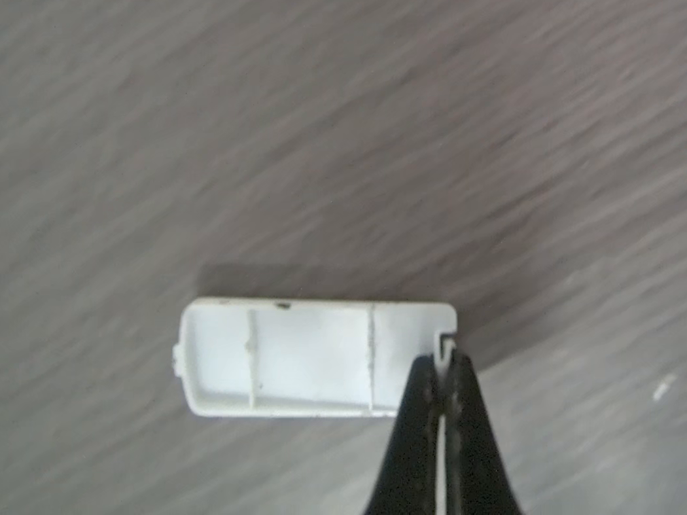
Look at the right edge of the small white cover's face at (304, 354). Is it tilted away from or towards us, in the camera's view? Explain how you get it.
Normal (right, down, forward): x=-0.22, y=0.35, z=-0.91
Result: towards
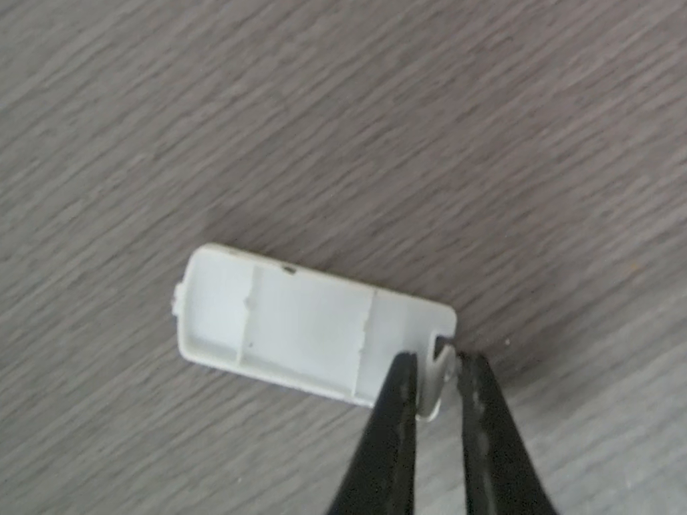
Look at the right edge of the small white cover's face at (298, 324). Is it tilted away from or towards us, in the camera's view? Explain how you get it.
Normal (right, down, forward): x=-0.27, y=0.25, z=-0.93
Result: towards
